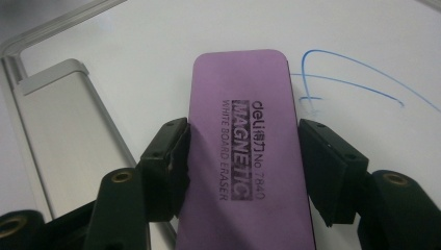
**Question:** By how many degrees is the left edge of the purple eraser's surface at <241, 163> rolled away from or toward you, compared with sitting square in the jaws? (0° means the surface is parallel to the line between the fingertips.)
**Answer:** 5 deg away

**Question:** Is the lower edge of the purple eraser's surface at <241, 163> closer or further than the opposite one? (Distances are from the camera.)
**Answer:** closer

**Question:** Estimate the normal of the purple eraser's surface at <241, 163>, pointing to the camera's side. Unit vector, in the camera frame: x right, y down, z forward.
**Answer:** x=-0.07, y=-0.40, z=-0.91

